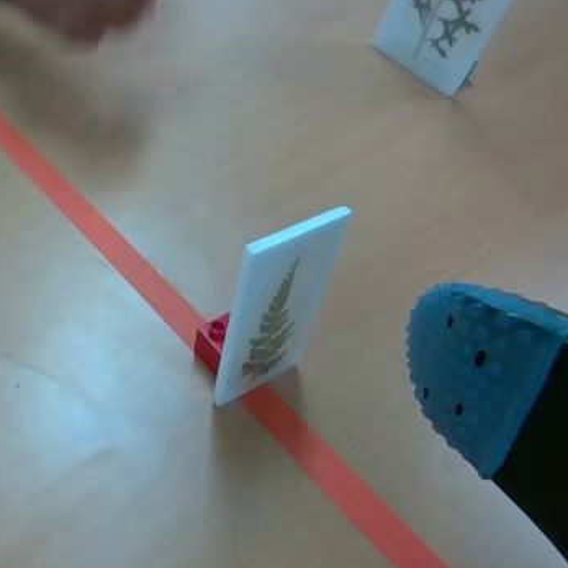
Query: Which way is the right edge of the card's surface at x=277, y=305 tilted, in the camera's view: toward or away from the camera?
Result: Away
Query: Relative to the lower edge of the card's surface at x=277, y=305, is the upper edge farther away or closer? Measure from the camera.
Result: Closer
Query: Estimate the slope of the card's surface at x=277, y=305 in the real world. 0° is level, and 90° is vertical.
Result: 82 degrees
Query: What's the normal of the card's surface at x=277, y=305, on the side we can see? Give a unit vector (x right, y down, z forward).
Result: (0.63, 0.61, -0.48)
